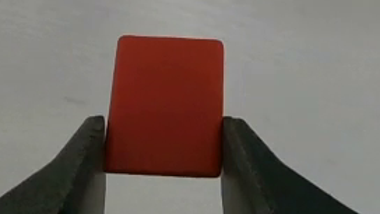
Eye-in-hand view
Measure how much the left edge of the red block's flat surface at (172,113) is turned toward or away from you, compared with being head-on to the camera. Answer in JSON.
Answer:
{"direction": "toward", "degrees": 6}
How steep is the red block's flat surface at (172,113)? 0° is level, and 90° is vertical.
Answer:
51 degrees
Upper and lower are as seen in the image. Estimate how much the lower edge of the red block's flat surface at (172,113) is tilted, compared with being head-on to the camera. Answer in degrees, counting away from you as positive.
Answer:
-18
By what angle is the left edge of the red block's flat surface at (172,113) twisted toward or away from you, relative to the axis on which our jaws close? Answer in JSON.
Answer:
{"direction": "toward", "degrees": 6}
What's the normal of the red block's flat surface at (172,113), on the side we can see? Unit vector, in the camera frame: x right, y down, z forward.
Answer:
x=0.12, y=-0.32, z=-0.94
